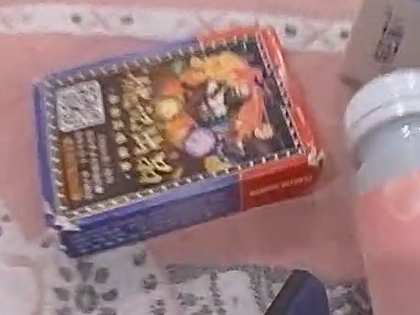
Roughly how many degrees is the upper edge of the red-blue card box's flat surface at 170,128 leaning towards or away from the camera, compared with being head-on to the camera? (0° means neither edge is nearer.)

Away by 34°.

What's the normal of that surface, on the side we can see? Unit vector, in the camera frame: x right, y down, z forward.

(-0.04, -0.51, -0.86)

